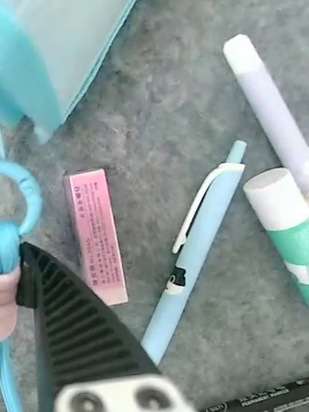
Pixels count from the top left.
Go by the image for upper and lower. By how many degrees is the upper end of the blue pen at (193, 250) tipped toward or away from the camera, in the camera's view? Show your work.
Ends: upper (238, 140); lower (148, 359)
Axis, lower to upper (right, down, forward): x=0.37, y=-0.93, z=0.08
Result: 1° away from the camera.

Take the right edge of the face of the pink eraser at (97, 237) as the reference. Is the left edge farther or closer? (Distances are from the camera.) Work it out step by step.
Normal (right, down, forward): x=0.31, y=0.04, z=-0.95
Result: Closer.

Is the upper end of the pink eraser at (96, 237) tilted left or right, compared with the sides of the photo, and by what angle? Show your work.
Ends: upper (83, 172); lower (110, 305)
Result: 11° left.

